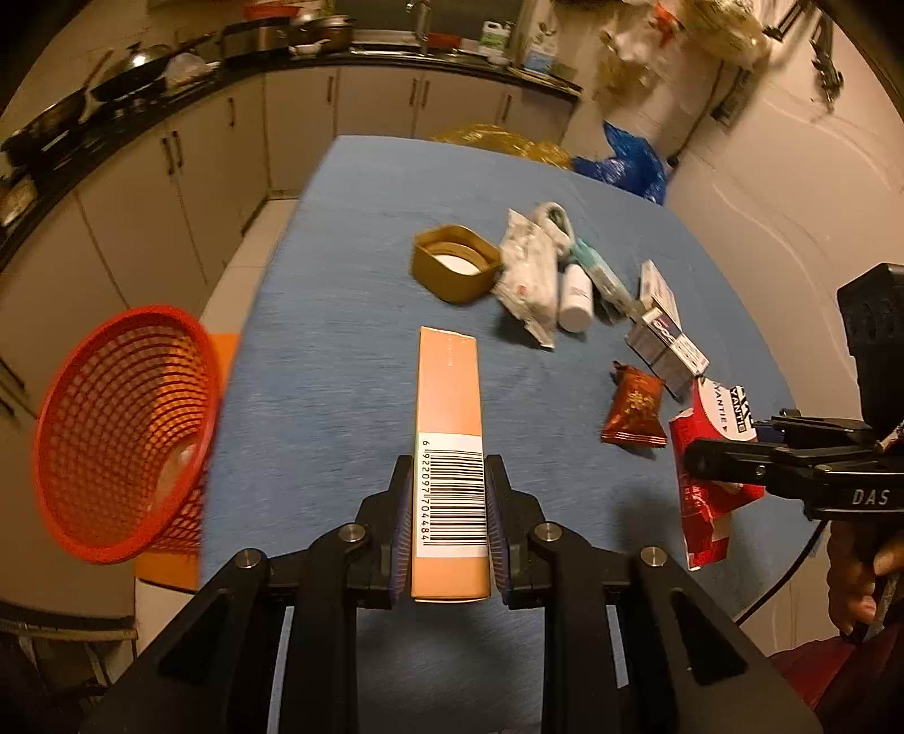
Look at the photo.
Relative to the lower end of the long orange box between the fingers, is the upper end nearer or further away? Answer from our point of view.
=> Further away.
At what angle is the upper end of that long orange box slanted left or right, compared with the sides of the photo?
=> 1° right.
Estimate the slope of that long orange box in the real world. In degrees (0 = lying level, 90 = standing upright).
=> 1°.
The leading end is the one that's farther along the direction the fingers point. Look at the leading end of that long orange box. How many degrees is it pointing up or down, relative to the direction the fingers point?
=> 41° up.
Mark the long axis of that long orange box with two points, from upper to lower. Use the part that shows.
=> column 450, row 326 and column 446, row 602
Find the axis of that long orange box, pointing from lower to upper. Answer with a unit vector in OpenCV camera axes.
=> x=0.01, y=-0.82, z=0.57
